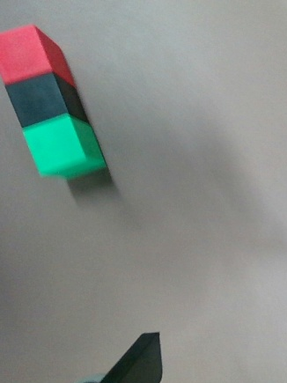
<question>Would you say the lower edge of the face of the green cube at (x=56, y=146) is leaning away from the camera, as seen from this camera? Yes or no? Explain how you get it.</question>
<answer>Normal (right, down, forward): (-0.28, -0.12, -0.95)
Result: no</answer>
